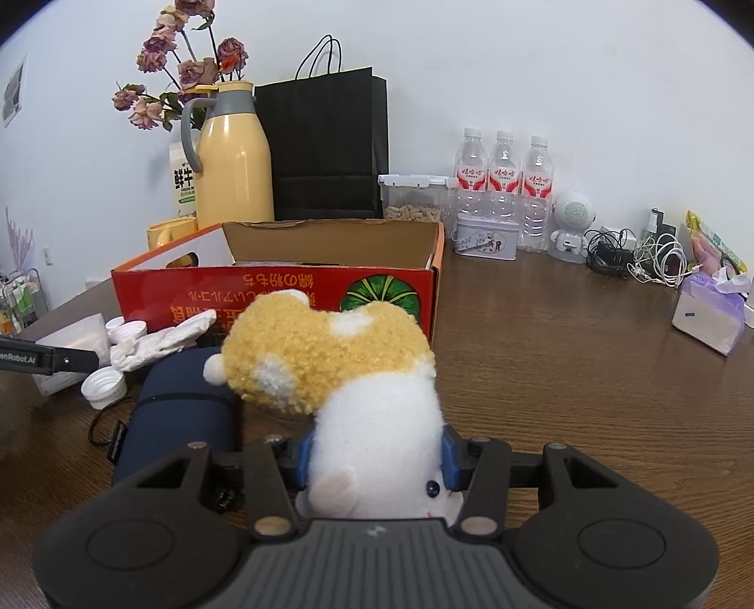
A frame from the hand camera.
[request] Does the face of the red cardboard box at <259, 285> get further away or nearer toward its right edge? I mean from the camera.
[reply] Nearer
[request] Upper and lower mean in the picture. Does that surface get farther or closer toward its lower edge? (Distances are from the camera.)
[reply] Farther
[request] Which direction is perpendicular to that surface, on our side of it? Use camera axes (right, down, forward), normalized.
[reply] (-0.17, 0.41, -0.89)
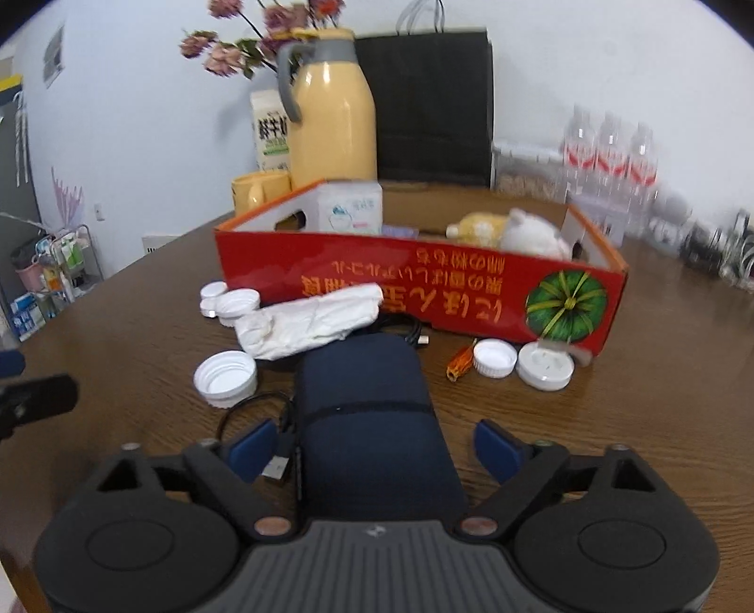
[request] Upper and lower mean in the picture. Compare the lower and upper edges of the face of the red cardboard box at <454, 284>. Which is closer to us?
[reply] The upper edge
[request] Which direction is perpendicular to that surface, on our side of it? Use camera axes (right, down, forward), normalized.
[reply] (-0.31, 0.51, -0.80)
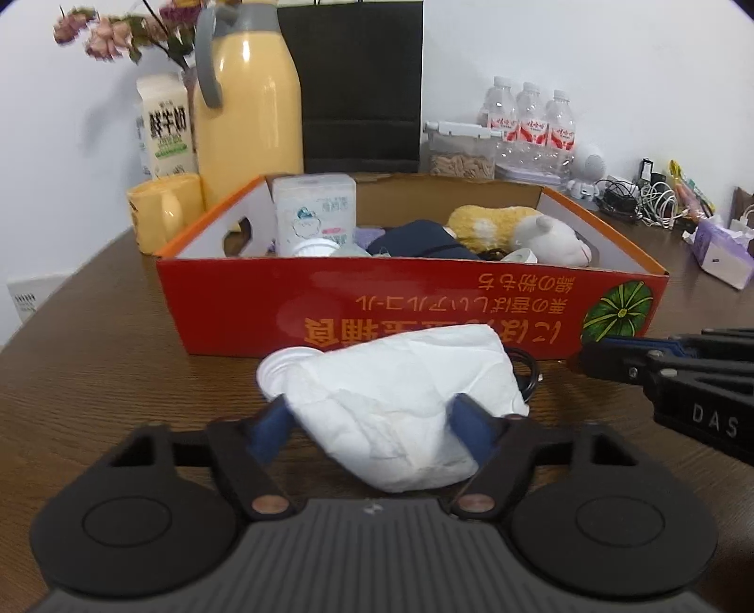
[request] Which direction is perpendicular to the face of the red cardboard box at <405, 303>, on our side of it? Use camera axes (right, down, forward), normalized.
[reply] (0.00, 0.57, -0.82)
